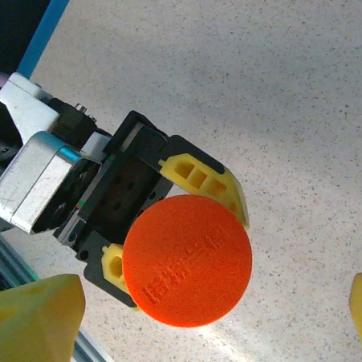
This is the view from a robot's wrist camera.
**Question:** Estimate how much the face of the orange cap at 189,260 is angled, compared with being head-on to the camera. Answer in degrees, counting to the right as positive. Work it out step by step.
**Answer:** Normal (right, down, forward): [-0.08, -0.11, -0.99]
Result: -3

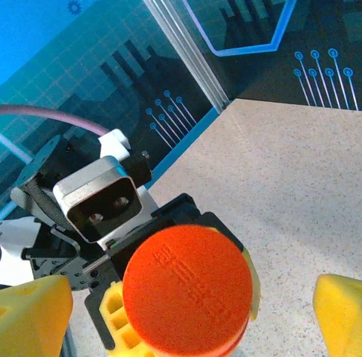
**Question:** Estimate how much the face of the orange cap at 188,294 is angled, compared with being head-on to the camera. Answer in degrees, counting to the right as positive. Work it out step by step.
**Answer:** Normal (right, down, forward): [-0.08, -0.58, -0.81]
Result: -3

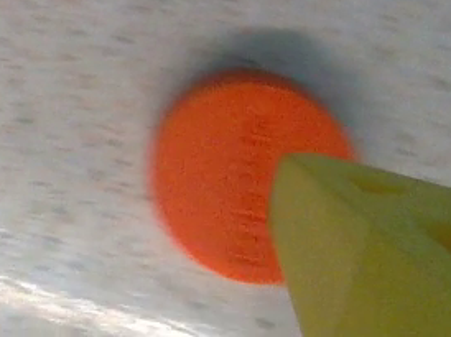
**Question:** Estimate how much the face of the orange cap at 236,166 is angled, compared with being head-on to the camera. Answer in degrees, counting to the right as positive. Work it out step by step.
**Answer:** Normal (right, down, forward): [0.04, 0.26, -0.96]
Result: 3

